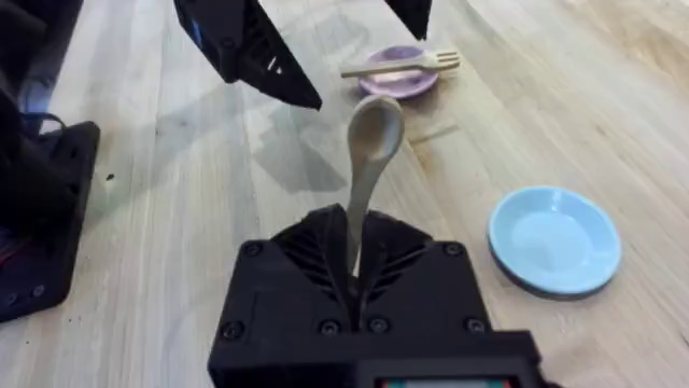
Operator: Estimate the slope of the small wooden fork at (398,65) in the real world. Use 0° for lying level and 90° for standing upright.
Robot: 1°.
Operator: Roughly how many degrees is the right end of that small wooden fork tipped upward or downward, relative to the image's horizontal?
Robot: 7° upward.
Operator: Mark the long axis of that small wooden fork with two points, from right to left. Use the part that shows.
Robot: (459,58) and (341,72)
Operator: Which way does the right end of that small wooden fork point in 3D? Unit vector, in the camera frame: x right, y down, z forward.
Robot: (0.99, -0.07, -0.16)
